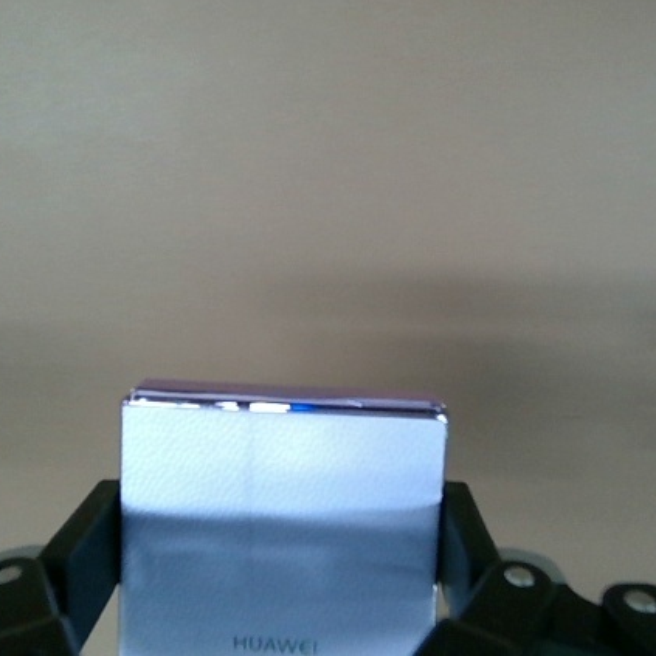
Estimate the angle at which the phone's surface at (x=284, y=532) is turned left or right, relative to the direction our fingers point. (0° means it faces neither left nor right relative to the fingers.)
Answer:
0 deg
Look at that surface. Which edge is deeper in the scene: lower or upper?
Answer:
lower
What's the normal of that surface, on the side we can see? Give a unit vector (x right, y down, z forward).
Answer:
[0.01, 0.11, -0.99]
